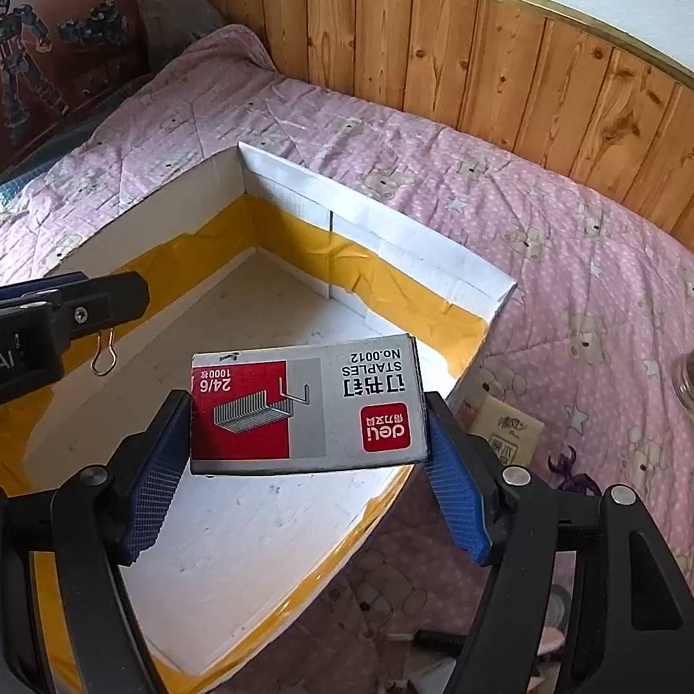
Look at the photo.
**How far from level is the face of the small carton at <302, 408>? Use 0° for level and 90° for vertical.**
10 deg

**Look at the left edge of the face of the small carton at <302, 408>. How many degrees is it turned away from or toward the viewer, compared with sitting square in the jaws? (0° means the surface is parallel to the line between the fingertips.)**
7 deg away from the viewer

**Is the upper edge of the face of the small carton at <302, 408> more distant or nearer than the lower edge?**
more distant

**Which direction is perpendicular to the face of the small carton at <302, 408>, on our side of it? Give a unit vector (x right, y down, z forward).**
[-0.02, -0.35, -0.94]

